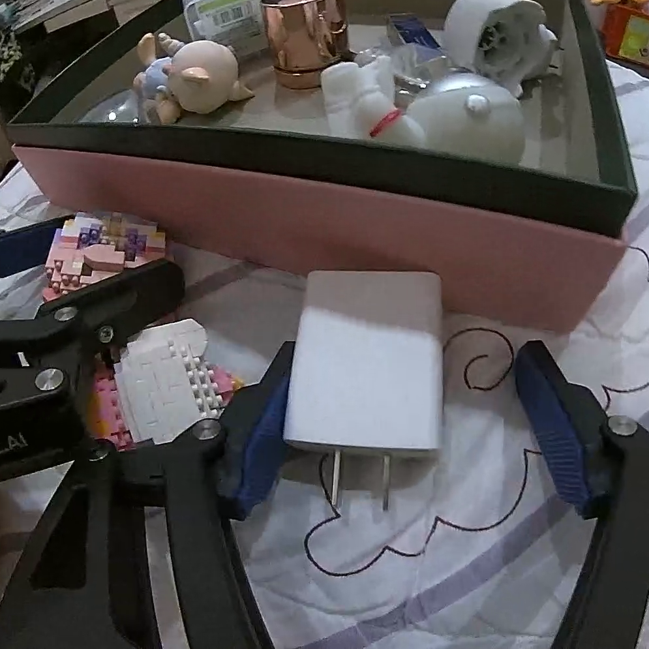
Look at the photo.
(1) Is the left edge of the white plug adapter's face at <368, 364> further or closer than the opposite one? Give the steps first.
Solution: Normal (right, down, forward): (-0.23, -0.42, -0.88)
Result: further
